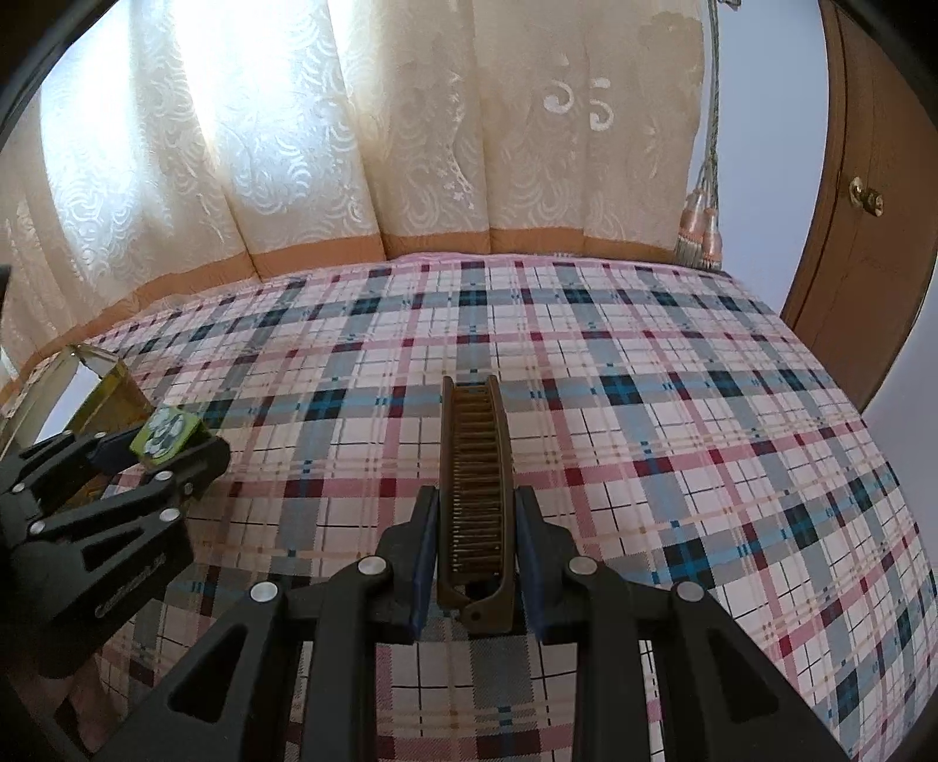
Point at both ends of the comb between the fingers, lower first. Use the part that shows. <474, 636> and <475, 375>
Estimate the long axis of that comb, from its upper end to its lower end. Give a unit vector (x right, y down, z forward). x=-0.01, y=0.73, z=-0.69
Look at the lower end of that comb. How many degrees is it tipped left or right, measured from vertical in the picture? 0 degrees
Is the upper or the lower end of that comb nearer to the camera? lower
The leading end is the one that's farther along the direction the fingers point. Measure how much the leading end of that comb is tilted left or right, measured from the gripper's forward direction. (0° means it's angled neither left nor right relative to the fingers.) 0 degrees
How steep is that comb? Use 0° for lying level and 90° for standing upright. 4 degrees
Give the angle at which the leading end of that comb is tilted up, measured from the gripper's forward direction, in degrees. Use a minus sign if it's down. 35
